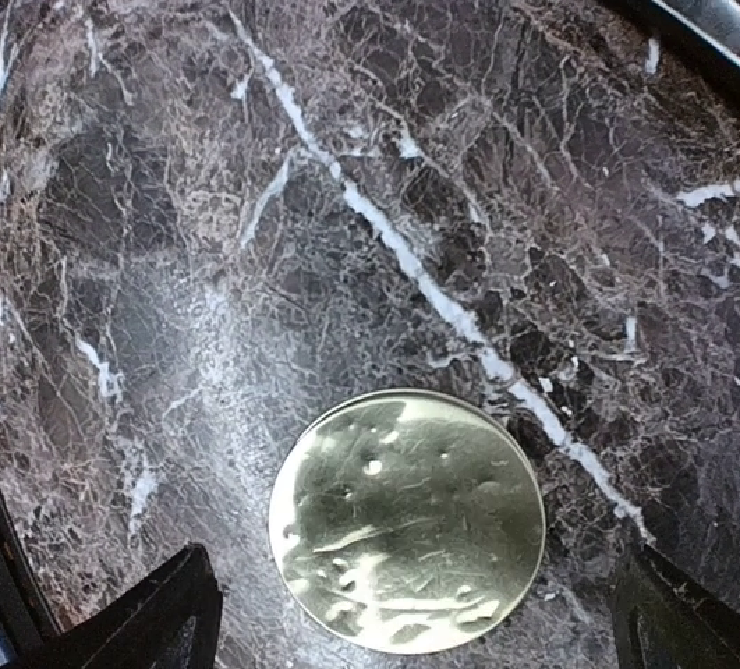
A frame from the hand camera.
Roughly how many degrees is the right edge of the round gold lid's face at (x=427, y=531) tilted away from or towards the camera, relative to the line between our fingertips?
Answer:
towards the camera by 2 deg
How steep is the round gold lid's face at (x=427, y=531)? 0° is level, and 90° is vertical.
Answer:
1 deg
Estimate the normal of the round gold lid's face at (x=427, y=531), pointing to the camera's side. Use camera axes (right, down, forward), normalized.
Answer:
x=-0.13, y=-0.11, z=-0.99
